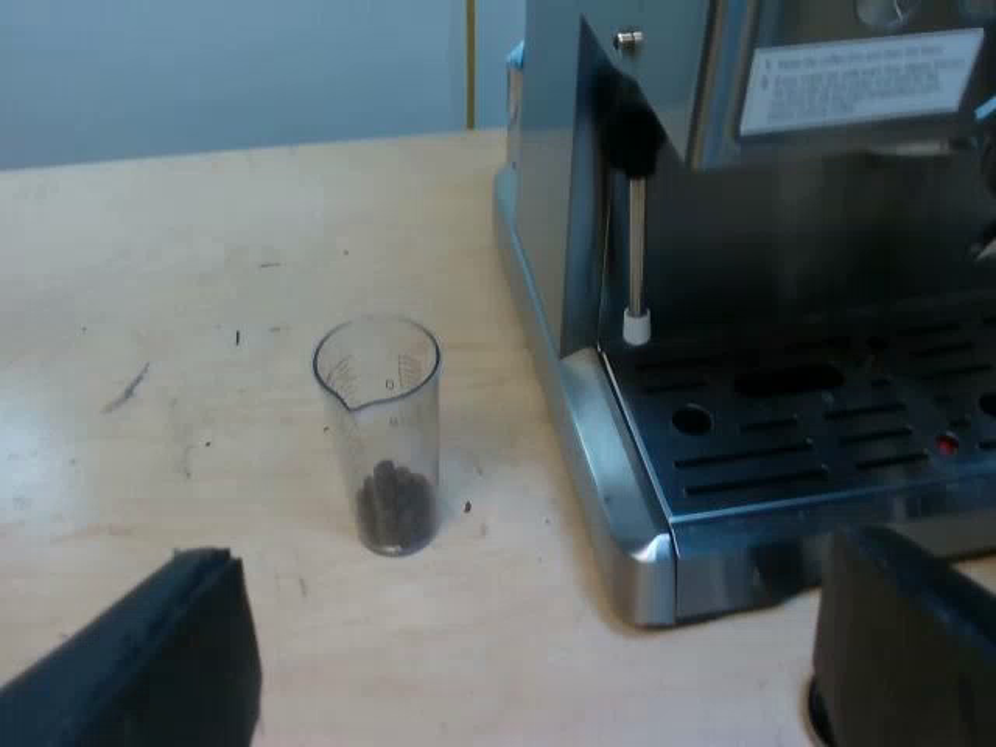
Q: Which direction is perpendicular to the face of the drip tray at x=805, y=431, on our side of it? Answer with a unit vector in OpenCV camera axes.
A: [0.01, -0.72, -0.70]
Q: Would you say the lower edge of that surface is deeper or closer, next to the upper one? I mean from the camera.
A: closer
